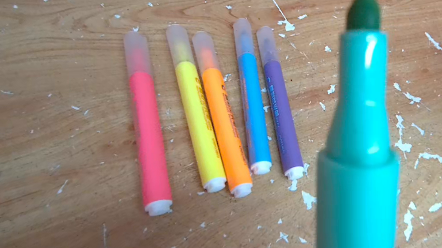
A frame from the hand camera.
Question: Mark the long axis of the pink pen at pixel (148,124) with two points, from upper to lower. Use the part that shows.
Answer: (134,32) and (161,214)

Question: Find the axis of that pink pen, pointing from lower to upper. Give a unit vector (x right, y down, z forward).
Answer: [-0.20, -0.88, 0.44]

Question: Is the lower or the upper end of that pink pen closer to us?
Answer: lower

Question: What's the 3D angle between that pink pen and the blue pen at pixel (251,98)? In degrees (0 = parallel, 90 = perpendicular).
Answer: 7 degrees

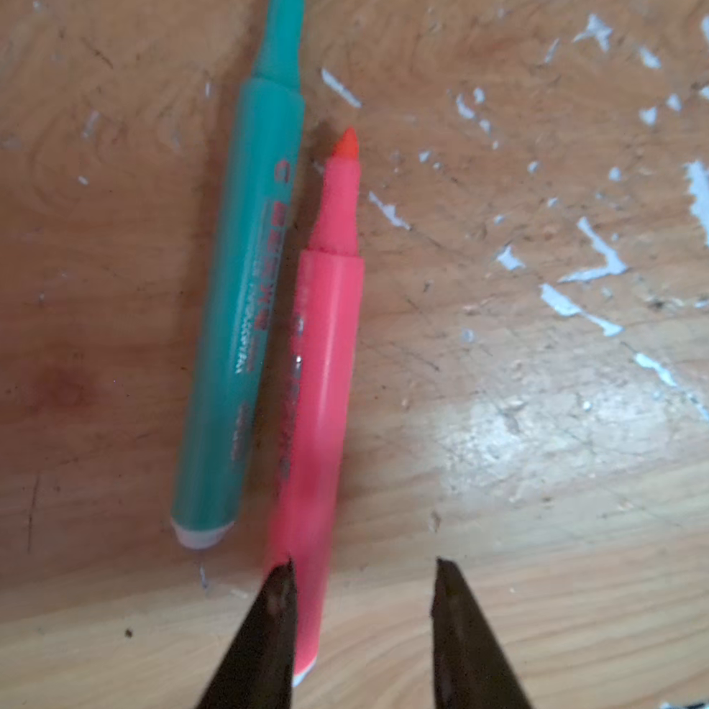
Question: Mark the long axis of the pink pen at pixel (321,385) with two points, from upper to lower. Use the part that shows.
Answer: (344,128) and (295,683)

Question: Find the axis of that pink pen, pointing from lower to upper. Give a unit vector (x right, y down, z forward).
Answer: [0.10, -0.99, -0.12]

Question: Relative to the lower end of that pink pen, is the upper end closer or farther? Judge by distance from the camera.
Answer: closer

